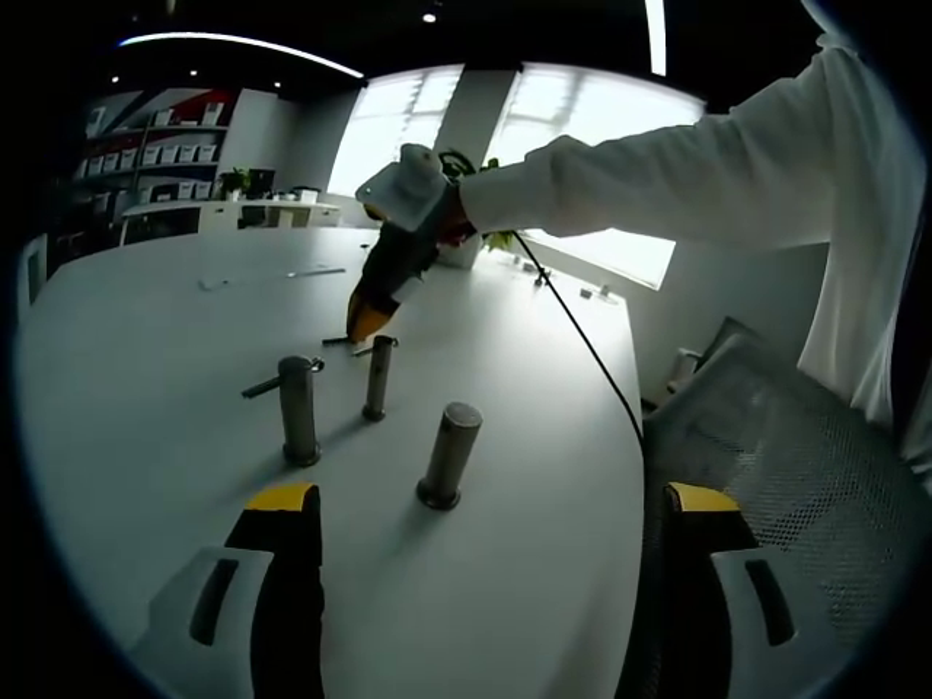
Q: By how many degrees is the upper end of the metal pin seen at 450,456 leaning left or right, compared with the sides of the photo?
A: 18° right
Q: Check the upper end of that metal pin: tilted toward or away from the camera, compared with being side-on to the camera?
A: Toward the camera
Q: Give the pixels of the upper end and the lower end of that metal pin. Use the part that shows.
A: 467,404 and 433,508
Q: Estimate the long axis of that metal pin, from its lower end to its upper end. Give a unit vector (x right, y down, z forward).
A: x=0.26, y=-0.88, z=-0.40
